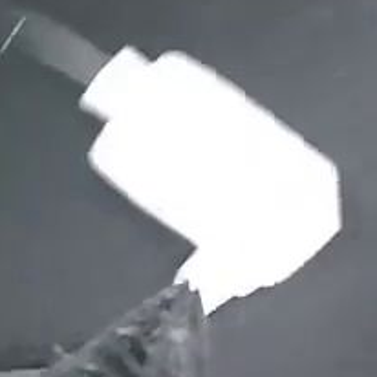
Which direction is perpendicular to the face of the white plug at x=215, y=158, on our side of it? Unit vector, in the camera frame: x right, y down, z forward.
[-0.01, 0.33, -0.94]
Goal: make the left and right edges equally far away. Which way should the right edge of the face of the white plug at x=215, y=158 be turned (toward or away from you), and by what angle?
turn it toward me by 1°
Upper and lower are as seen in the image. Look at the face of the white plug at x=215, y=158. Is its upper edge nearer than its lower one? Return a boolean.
true
